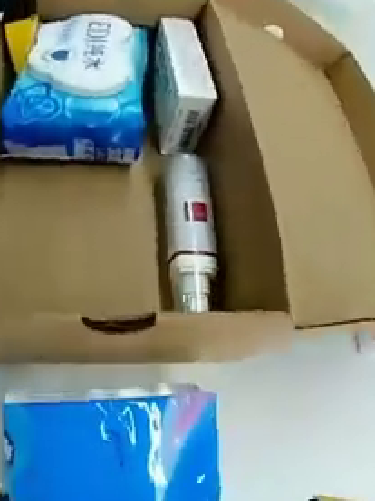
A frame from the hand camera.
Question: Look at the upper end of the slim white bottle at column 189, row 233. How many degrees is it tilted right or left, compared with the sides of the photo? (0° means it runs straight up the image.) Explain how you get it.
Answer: Ends: upper column 184, row 154; lower column 193, row 312
Result: Left by 3 degrees

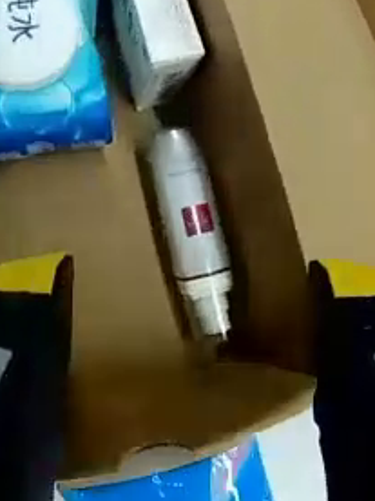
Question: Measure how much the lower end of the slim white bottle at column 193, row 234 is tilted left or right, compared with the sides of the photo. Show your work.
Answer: Ends: lower column 220, row 338; upper column 167, row 129
Result: Right by 14 degrees

